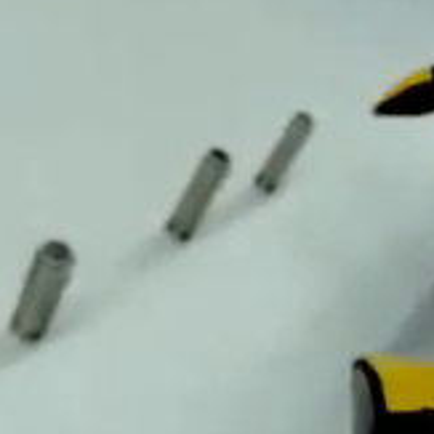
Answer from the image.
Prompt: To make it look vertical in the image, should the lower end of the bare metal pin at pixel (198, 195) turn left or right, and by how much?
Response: Turn it 28 degrees right.

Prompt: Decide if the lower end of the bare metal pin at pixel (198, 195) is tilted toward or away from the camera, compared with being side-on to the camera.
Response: Away.

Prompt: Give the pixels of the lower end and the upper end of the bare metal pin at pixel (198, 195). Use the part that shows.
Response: (175, 238) and (221, 151)

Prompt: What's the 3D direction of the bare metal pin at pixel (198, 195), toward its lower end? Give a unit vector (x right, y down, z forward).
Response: [-0.38, 0.66, 0.65]

